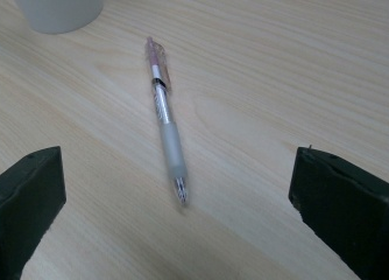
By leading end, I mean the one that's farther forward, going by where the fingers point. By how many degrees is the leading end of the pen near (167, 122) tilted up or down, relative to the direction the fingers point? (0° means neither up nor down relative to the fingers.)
39° up
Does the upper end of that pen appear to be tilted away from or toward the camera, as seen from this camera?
away from the camera
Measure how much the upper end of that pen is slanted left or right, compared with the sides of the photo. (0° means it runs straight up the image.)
11° left
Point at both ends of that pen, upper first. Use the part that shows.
(151, 37) and (183, 204)
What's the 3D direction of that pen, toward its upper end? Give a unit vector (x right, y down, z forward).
x=-0.21, y=-0.84, z=0.51
